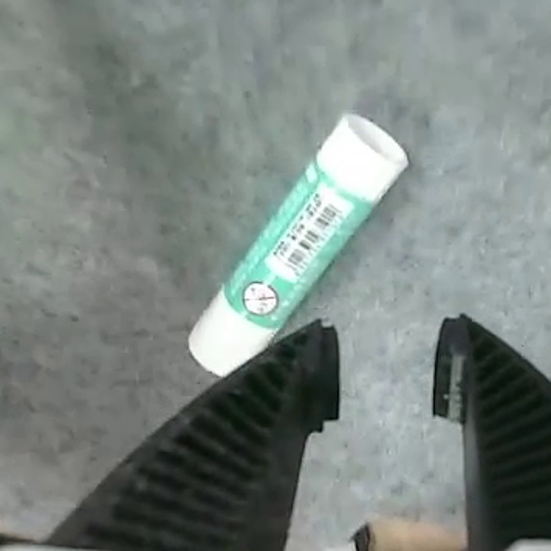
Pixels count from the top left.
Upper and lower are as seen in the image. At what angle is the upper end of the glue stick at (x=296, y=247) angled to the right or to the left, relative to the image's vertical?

right by 37 degrees

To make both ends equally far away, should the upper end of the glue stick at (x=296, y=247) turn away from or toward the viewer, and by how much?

turn it away from the viewer by 27 degrees

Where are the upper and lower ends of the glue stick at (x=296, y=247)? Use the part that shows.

(x=384, y=129) and (x=205, y=369)

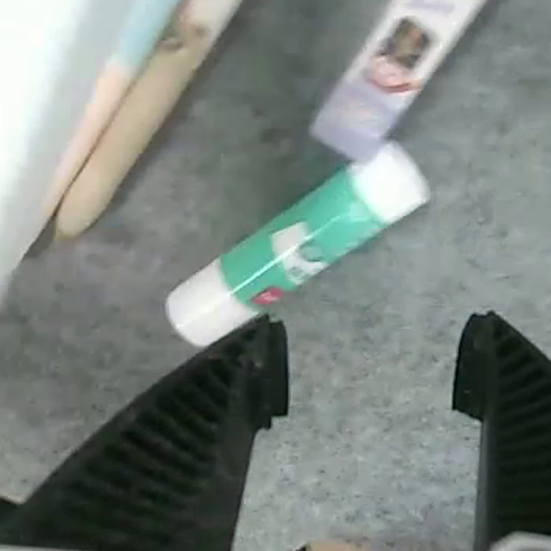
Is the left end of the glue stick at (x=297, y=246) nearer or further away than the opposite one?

further away

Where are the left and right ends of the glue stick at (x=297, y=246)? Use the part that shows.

(x=175, y=330) and (x=415, y=164)

